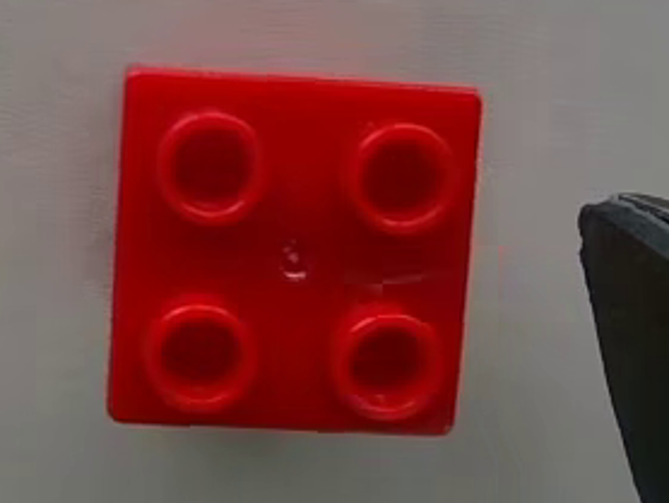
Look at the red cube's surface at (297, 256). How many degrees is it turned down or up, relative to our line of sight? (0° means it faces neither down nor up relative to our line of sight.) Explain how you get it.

Normal (right, down, forward): x=0.19, y=0.18, z=-0.96
Result: Down by 11°

